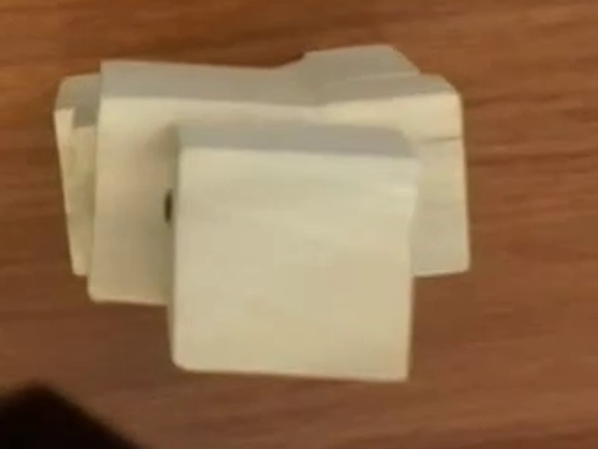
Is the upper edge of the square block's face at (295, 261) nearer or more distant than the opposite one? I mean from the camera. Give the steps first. Normal (right, down, forward): (0.04, 0.29, -0.96)
Result: nearer
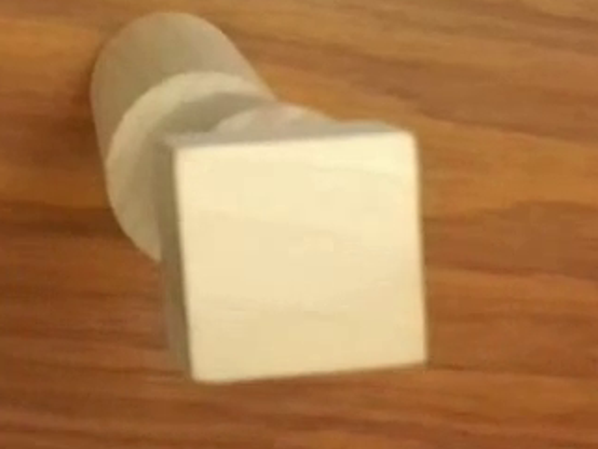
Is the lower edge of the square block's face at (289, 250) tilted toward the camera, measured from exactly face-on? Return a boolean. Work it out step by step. Normal (right, down, forward): (0.22, 0.20, -0.96)
Result: false
